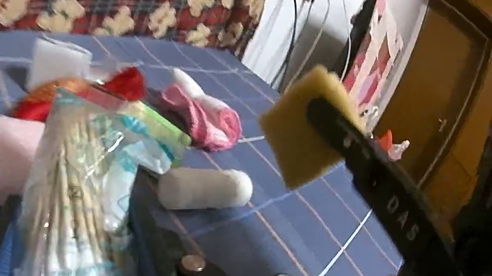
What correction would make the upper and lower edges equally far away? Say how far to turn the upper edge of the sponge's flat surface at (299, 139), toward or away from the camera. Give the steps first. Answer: Normal (right, down, forward): x=-0.53, y=0.06, z=-0.84
Result: Turn it 4 degrees away from the camera
